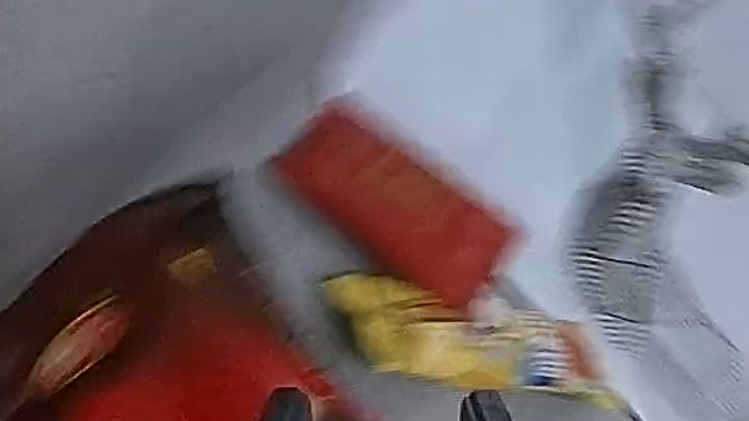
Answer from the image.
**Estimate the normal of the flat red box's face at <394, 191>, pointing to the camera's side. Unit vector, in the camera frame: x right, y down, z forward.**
[0.40, -0.59, -0.70]

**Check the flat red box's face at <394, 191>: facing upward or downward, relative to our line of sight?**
up

